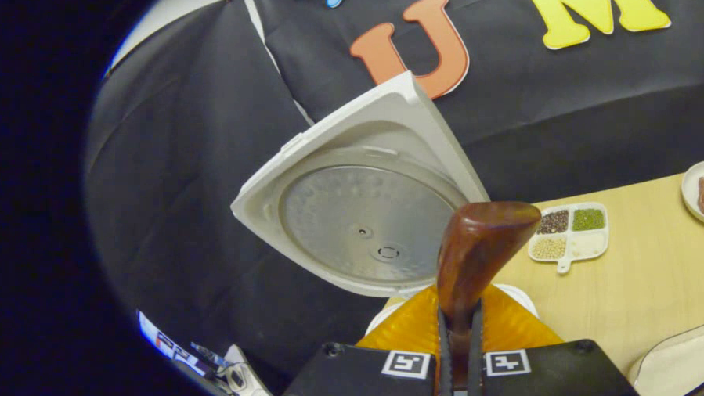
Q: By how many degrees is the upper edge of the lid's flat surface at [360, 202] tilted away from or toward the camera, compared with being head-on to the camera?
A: 42° toward the camera
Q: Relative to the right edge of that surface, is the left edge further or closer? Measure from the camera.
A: further
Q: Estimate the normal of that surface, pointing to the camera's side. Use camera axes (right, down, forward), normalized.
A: x=-0.26, y=0.63, z=-0.73
